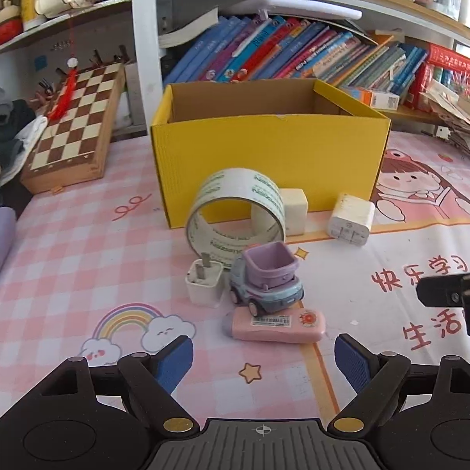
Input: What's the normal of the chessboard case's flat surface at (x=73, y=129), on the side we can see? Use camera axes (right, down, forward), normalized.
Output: [0.02, -0.40, -0.92]
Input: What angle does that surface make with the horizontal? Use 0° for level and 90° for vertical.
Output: 25°.
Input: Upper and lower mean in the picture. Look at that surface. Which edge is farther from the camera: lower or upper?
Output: Upper.
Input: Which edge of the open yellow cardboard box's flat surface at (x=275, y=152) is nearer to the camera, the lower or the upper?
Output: Upper.
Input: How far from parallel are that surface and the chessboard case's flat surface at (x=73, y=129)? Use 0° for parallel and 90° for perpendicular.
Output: 65°.
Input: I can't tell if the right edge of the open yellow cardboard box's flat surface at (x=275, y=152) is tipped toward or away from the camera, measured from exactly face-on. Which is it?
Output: Away.
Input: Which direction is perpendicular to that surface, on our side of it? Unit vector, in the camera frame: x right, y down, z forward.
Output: [0.15, 0.65, -0.74]
